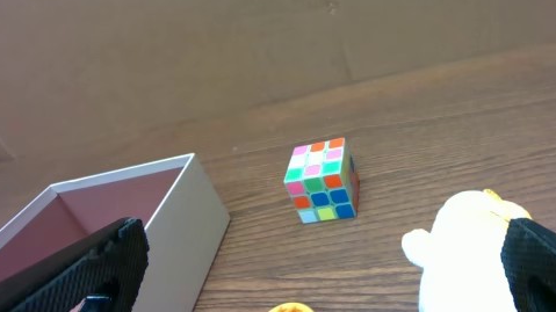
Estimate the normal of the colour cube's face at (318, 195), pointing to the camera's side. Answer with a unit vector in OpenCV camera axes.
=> x=-0.23, y=0.59, z=-0.77
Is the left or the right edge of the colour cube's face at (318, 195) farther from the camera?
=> Left
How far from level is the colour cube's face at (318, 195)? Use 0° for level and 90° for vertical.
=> 90°
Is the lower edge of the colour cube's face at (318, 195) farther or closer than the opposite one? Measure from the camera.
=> Farther
